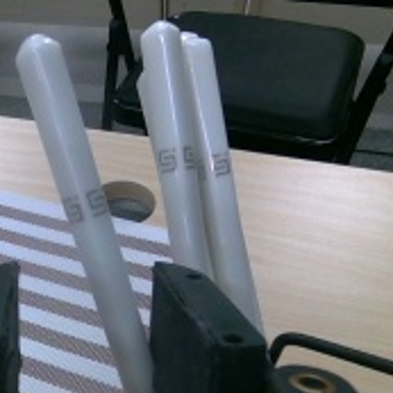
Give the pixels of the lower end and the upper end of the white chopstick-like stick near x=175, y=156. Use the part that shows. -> x=195, y=278 and x=153, y=24
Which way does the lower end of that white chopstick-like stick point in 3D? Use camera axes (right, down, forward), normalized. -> [0.17, 0.98, 0.09]
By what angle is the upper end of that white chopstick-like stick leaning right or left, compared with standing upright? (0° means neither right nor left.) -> 20 deg left
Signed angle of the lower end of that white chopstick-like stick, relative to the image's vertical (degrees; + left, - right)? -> -9
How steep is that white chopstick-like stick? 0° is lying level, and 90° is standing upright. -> 50 deg
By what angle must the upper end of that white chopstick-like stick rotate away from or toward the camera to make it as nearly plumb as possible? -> turn it 37 deg toward the camera
